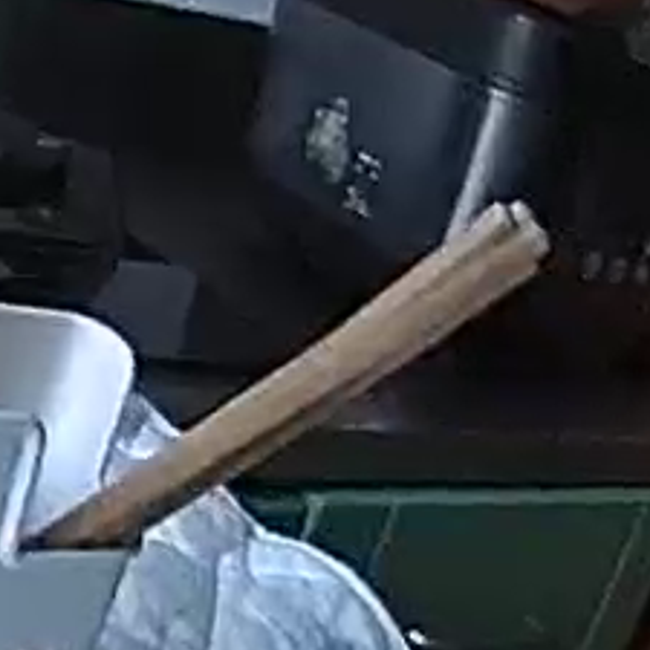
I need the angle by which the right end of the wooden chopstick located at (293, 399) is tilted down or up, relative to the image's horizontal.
up by 34°

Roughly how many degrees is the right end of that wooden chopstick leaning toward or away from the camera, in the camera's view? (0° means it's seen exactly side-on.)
toward the camera by 18°

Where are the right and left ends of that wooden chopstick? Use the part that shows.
(539, 227) and (40, 564)

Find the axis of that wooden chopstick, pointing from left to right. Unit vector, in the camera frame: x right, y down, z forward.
[0.80, -0.54, -0.27]

